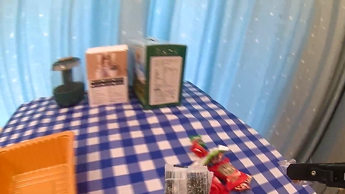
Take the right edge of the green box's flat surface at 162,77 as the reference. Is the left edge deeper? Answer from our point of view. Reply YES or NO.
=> NO
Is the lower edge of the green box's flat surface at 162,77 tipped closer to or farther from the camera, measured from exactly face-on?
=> Farther
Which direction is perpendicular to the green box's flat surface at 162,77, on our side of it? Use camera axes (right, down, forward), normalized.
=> x=0.38, y=0.38, z=-0.84
